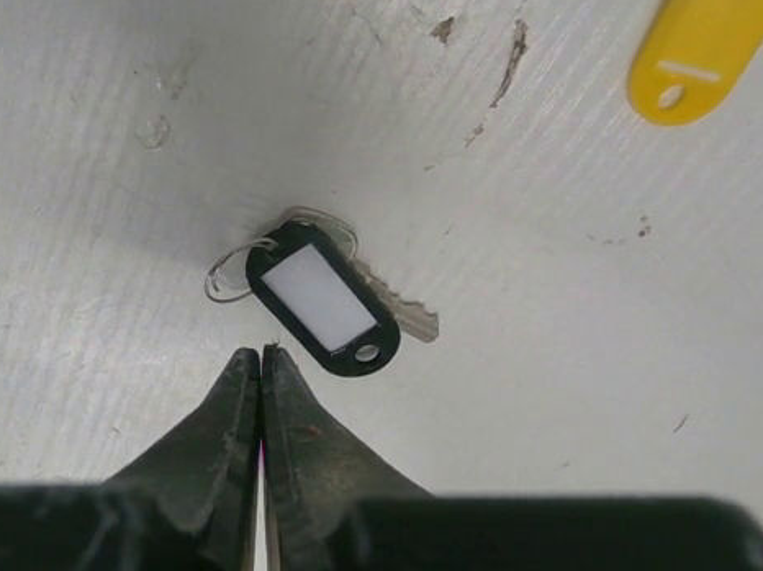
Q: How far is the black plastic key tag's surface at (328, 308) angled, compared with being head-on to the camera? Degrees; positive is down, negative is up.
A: 36
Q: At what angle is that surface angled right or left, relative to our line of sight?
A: 12 degrees right.
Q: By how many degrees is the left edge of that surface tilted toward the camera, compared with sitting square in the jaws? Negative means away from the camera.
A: 6
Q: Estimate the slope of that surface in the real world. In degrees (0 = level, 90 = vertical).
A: 2 degrees.
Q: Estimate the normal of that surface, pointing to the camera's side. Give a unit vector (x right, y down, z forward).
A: x=0.23, y=0.55, z=-0.81
